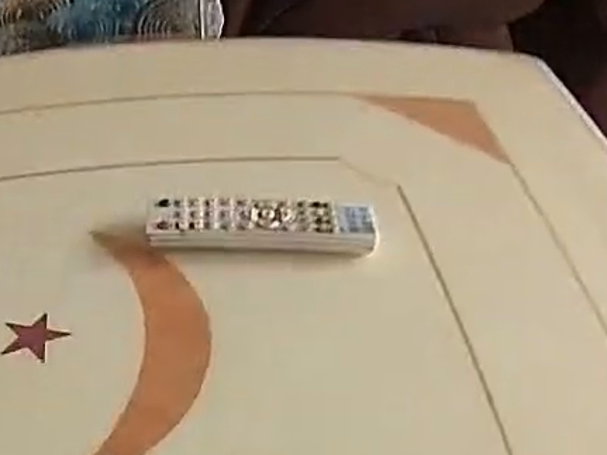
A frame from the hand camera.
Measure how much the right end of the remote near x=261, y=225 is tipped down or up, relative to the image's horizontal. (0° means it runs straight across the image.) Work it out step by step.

Ends: right x=378, y=233; left x=144, y=222
Result: Down by 3°

